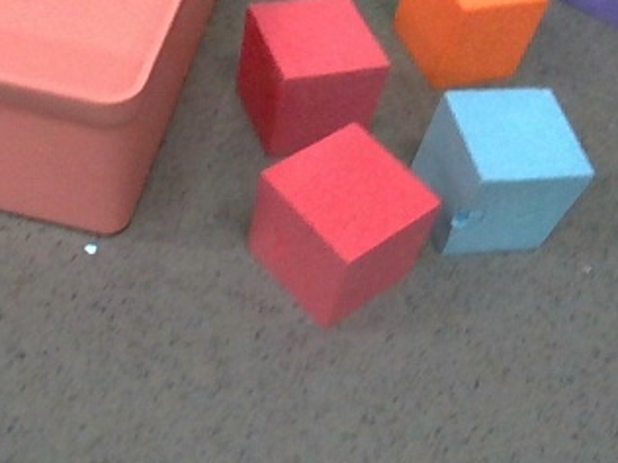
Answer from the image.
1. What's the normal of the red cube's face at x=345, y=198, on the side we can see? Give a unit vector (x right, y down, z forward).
[0.19, -0.60, -0.78]
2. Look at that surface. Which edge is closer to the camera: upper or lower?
The lower edge.
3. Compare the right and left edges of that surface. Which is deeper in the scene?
The right edge.
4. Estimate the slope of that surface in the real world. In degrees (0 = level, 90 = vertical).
2°.
